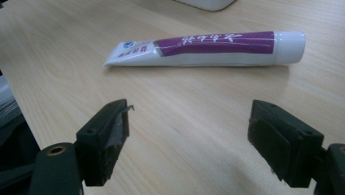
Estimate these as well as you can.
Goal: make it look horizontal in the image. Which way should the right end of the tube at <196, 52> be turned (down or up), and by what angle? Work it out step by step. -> Ends: right <304, 48>; left <102, 55>
Result: turn it down by 2°
